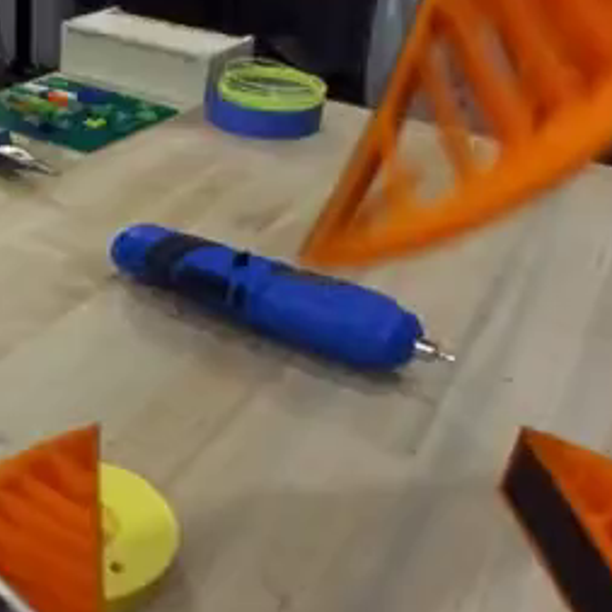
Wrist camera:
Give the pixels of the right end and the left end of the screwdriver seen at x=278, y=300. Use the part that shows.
x=452, y=364 and x=114, y=240

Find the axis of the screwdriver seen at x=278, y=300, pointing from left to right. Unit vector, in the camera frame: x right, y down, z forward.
x=0.88, y=0.34, z=-0.34

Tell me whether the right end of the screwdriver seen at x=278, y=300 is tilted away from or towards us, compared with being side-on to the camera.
towards us

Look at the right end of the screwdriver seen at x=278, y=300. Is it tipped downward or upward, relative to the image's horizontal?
downward

